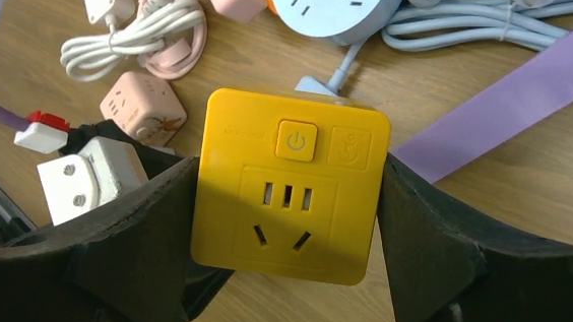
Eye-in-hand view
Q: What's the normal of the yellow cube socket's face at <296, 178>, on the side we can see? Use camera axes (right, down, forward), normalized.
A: (-0.04, 0.17, -0.99)
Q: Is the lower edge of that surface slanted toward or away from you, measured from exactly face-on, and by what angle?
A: Away from me by 12°.
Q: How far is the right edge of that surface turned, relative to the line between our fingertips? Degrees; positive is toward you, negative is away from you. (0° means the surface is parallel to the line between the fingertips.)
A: 0
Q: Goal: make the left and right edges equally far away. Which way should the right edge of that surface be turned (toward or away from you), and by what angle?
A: Turn it away from me by 1°.
